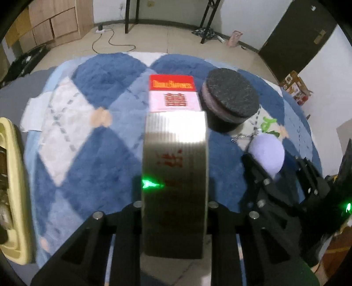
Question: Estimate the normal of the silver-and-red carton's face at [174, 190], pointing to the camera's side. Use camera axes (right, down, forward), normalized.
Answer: x=-0.04, y=-0.21, z=-0.98

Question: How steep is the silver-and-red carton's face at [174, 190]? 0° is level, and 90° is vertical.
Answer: 13°

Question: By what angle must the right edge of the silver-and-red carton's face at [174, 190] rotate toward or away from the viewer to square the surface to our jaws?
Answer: turn it away from the viewer by 4°

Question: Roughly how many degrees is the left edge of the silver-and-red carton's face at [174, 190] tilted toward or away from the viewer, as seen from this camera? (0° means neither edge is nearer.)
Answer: away by 3°

